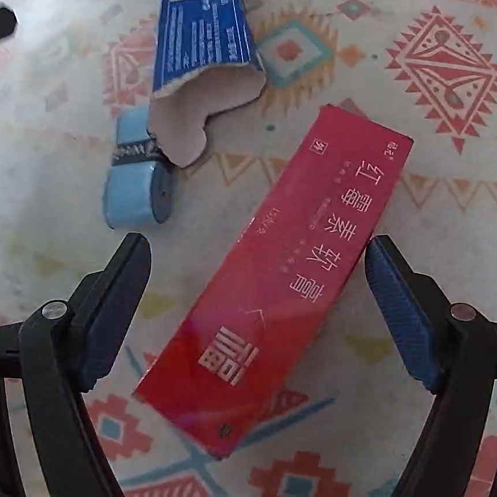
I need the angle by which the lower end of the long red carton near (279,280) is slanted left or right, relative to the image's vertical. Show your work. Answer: Ends: lower (176,433); upper (368,115)
Result: Left by 31 degrees.
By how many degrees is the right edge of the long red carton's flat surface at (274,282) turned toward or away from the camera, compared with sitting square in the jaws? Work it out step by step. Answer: Normal (right, down, forward): (-0.13, -0.25, -0.96)
Line between the fingertips: (1.00, 0.01, -0.02)
Result: Toward the camera by 7 degrees.
